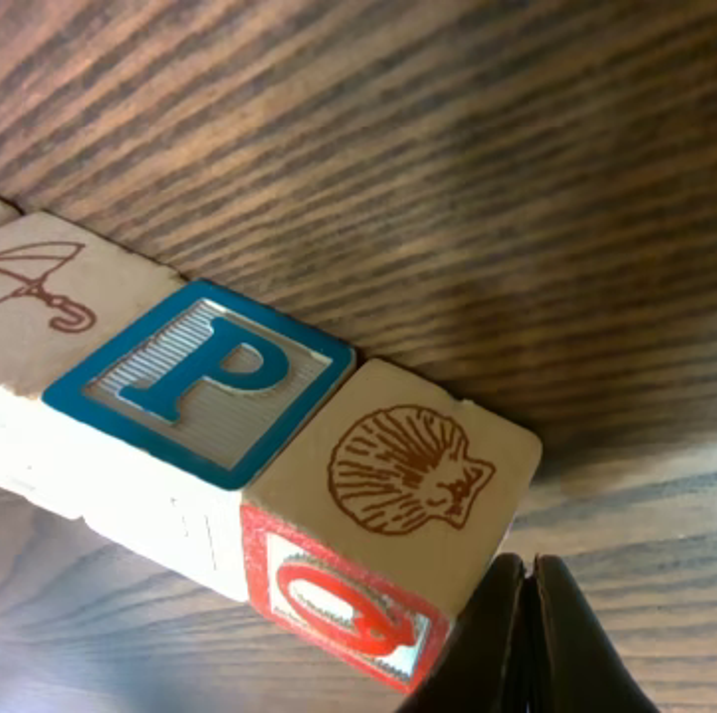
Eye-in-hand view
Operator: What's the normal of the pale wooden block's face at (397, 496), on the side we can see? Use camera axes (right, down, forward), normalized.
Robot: x=0.04, y=-0.63, z=-0.78
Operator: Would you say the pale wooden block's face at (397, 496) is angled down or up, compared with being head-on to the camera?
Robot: Up.
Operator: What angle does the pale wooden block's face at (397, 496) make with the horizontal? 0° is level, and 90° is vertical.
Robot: 84 deg.
